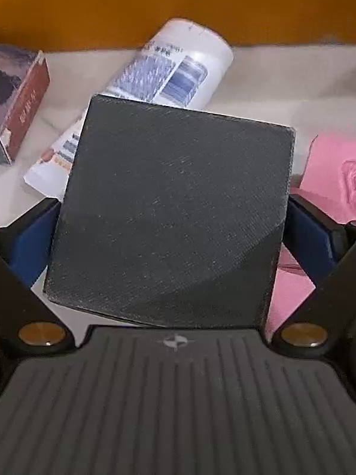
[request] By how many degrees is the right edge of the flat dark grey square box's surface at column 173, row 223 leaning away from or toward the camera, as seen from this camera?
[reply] 2 degrees toward
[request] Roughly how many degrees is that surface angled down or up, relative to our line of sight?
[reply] 2 degrees up
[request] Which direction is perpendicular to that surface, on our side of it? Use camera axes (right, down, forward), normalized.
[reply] (-0.02, 0.00, -1.00)
